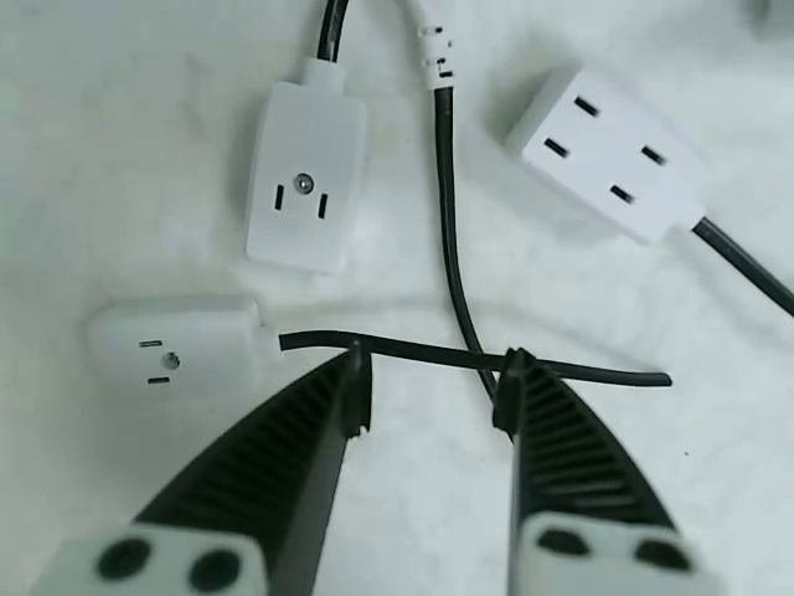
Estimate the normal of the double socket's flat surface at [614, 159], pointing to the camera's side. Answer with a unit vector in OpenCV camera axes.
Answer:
(-0.02, 0.33, -0.94)
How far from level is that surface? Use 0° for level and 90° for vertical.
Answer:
1 degree
